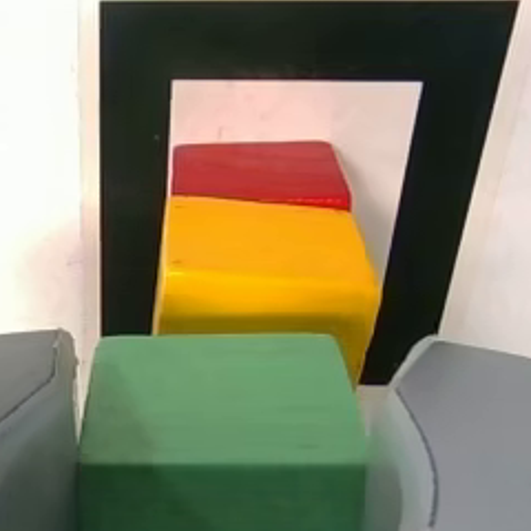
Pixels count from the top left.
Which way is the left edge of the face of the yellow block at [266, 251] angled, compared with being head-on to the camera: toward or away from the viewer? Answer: toward
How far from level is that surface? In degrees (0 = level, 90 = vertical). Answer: 89°
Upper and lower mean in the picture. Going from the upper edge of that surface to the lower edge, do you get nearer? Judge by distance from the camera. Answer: yes
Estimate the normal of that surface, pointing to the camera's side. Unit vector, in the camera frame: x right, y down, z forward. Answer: [0.11, -0.90, -0.43]
